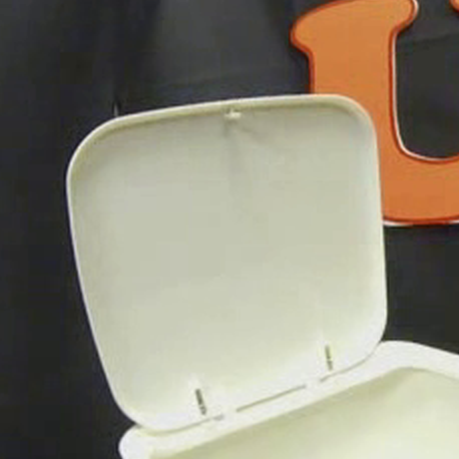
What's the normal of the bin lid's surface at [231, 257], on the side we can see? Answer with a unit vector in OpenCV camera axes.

(0.40, 0.05, -0.92)

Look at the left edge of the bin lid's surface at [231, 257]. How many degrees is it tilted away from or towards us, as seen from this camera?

24° towards

